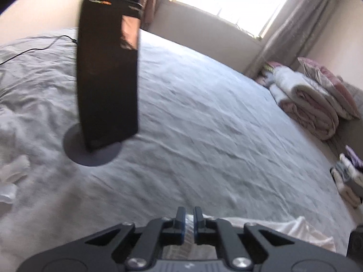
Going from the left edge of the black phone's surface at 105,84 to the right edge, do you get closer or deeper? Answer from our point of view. Deeper
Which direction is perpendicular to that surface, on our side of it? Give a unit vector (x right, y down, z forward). [0.81, 0.24, -0.53]
